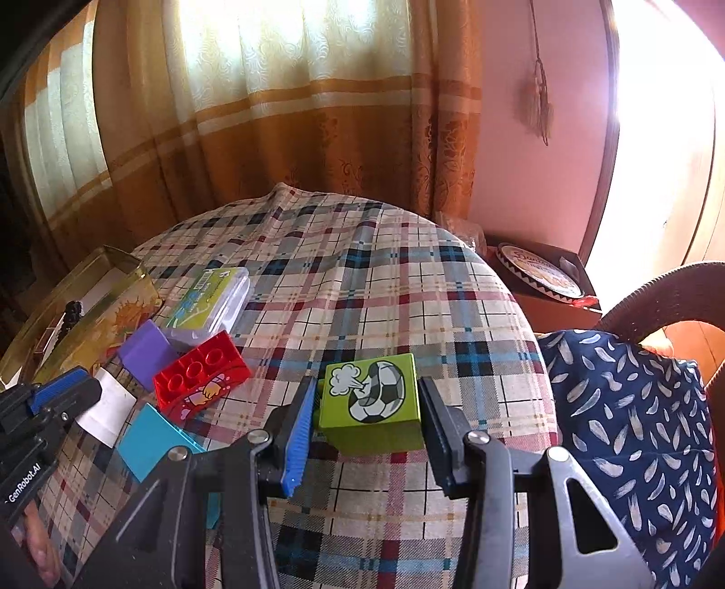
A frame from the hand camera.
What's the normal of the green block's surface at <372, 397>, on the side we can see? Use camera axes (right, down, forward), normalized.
[-0.26, -0.76, -0.59]
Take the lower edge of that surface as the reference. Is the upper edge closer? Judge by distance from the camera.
No.
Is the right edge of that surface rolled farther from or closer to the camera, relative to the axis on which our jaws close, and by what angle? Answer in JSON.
{"direction": "closer", "degrees": 15}
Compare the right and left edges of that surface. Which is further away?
The left edge.
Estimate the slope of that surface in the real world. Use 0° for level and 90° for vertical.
6°.
